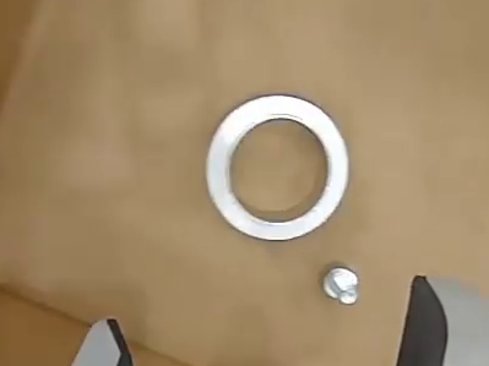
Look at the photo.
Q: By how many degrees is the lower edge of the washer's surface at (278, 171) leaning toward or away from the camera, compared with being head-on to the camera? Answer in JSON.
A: {"direction": "away", "degrees": 10}
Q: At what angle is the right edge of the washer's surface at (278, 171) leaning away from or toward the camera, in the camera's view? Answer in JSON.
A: {"direction": "away", "degrees": 6}
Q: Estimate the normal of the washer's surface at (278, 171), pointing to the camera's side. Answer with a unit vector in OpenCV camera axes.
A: x=0.06, y=0.20, z=-0.98
